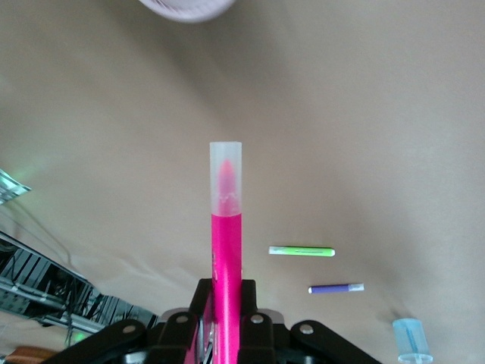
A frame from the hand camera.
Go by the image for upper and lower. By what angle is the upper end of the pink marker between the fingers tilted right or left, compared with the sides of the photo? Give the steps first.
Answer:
Ends: upper (224, 142); lower (228, 363)
Result: 1° left
